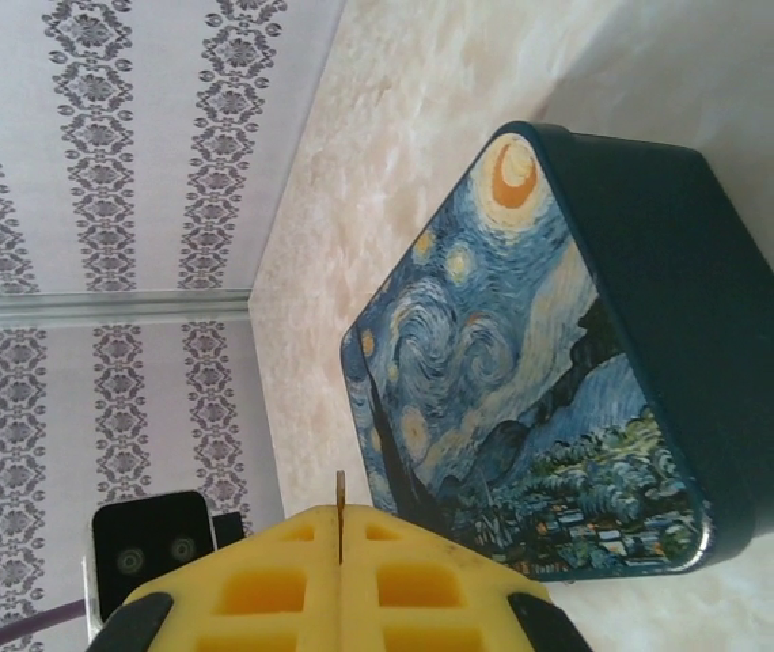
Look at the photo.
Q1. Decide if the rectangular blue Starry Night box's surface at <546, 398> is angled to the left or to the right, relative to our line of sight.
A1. To the left

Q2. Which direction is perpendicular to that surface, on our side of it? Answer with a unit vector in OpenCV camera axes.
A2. [-0.89, 0.05, -0.45]

